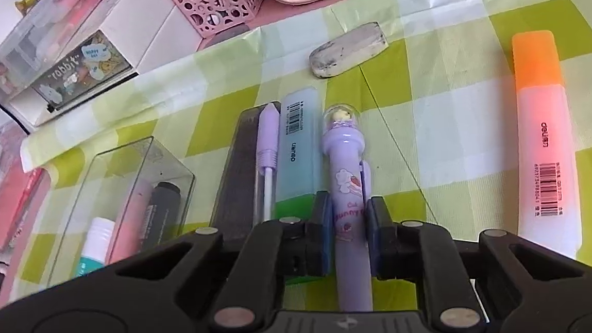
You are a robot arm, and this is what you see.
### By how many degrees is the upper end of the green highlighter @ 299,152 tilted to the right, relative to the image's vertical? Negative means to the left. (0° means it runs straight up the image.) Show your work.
Ends: upper 300,86; lower 298,219
Result: 1

